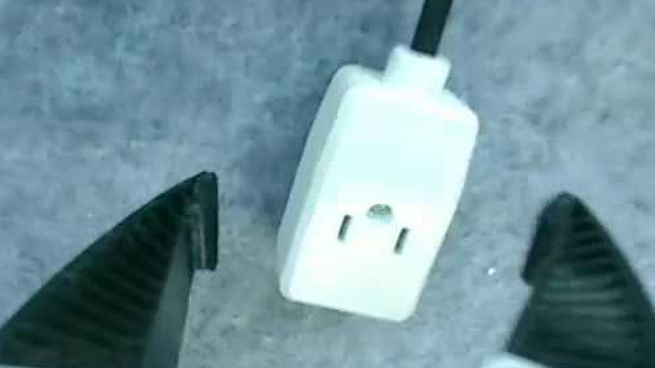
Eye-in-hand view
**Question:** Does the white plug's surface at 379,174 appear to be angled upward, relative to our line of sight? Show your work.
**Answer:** Normal (right, down, forward): x=0.09, y=0.45, z=-0.89
Result: No

